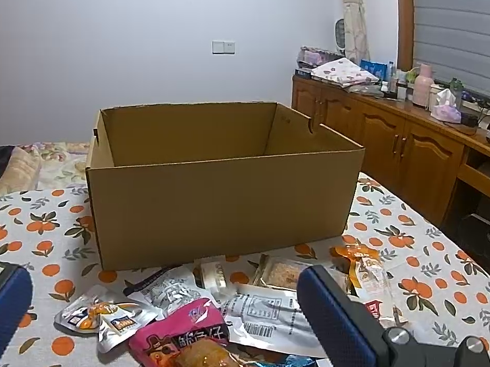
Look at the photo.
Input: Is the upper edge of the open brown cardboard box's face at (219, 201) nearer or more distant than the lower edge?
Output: Nearer.
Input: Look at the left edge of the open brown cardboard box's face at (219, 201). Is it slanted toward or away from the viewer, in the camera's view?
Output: Toward.
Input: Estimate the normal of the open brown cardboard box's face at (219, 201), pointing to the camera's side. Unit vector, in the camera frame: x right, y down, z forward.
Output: (0.36, 0.48, -0.80)
